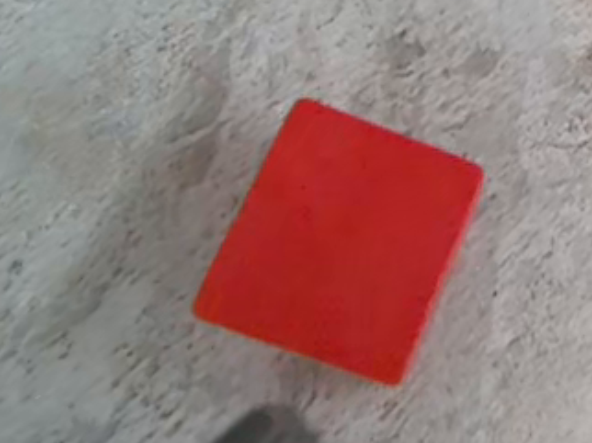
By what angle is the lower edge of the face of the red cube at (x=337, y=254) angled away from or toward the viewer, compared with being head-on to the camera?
4 deg toward
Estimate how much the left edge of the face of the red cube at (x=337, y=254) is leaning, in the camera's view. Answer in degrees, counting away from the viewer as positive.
5
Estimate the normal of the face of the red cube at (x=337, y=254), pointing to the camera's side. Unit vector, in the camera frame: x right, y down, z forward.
[-0.11, -0.09, -0.99]
